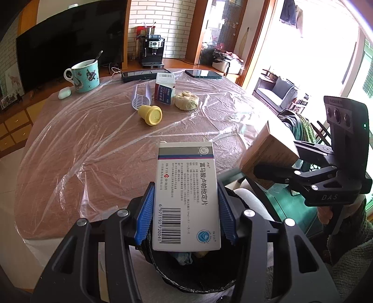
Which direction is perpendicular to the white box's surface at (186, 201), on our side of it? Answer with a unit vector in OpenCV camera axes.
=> x=-0.01, y=-0.52, z=-0.85
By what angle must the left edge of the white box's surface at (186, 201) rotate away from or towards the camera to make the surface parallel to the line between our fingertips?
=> turn it 2 deg towards the camera
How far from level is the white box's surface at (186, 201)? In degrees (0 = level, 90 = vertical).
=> 14 deg
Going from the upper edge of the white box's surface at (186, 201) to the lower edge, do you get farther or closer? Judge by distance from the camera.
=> closer
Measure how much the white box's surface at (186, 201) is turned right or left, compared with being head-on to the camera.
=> 1 deg left
